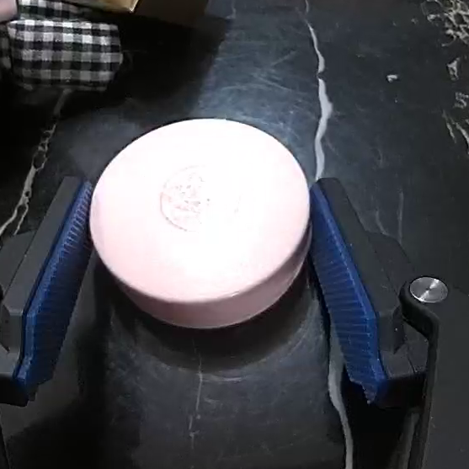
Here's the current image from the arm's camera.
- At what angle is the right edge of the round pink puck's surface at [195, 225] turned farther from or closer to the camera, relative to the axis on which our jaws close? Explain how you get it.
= Normal (right, down, forward): (-0.05, -0.46, -0.89)
Line between the fingertips: (1.00, -0.01, 0.06)
Result: closer to the camera by 6°
